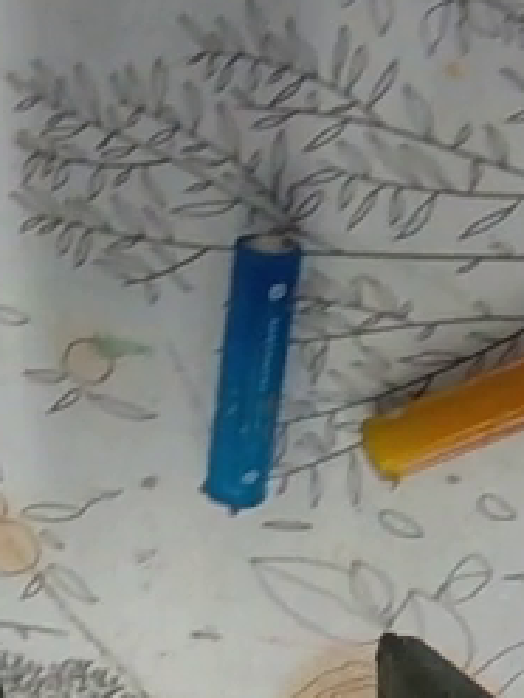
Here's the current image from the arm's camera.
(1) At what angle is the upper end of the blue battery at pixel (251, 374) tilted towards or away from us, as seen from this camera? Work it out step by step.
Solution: Ends: upper (271, 235); lower (231, 510)
Axis, lower to upper (right, down, forward): x=0.13, y=-0.91, z=-0.39
Result: 24° towards.
